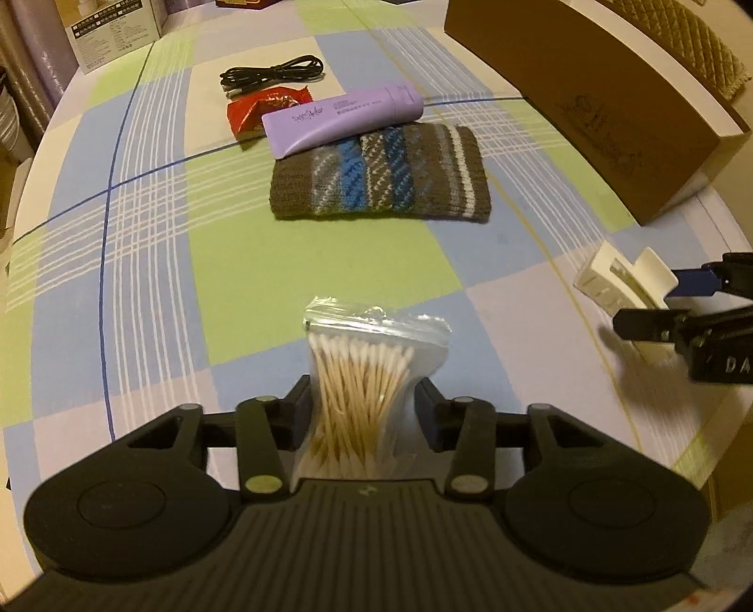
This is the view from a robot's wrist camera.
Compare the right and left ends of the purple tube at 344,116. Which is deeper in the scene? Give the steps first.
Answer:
Ends: left 267,140; right 422,98
Axis, right to left (right, down, forward): (-0.93, 0.34, -0.10)
Result: Right.
